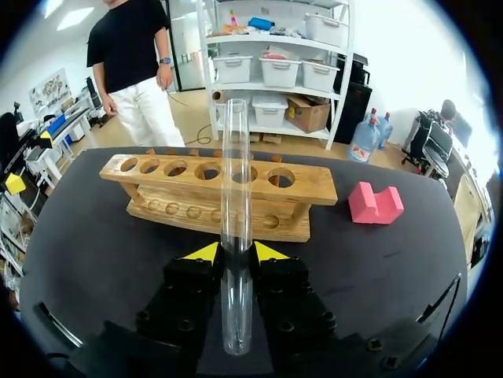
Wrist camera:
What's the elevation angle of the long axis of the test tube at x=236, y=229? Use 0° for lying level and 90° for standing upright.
24°
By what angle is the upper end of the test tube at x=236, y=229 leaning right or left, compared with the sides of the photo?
0°
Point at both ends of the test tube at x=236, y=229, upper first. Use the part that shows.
x=238, y=99 and x=237, y=355
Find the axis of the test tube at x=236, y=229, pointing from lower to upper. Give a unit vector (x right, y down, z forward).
[-0.02, -0.97, 0.25]
